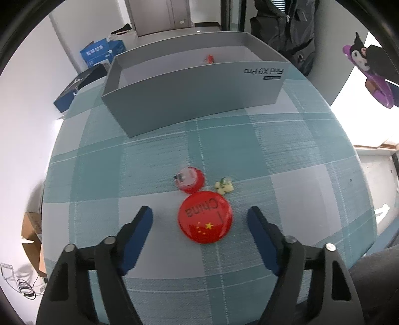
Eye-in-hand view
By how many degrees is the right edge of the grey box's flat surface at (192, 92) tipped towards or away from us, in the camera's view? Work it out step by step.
Normal (right, down, forward): [0.27, 0.87, -0.42]
Result: Away by 18 degrees

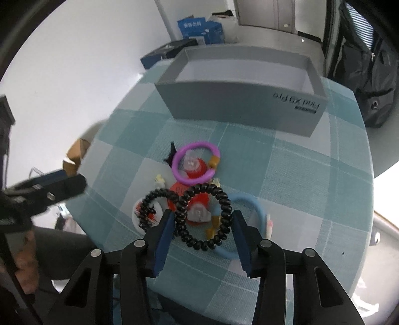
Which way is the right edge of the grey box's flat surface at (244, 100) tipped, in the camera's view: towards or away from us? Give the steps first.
Normal (right, down, forward): [-0.29, 0.89, -0.36]
Result: Towards

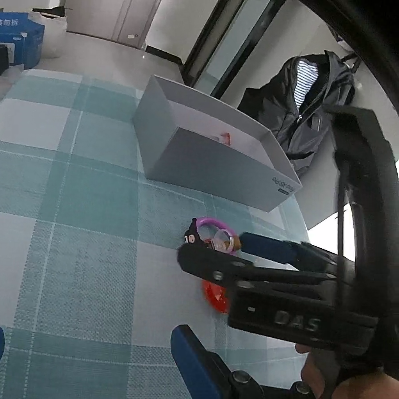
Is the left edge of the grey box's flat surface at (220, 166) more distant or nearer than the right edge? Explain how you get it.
Normal (right, down, forward): [0.22, 0.81, -0.54]
Result: Nearer

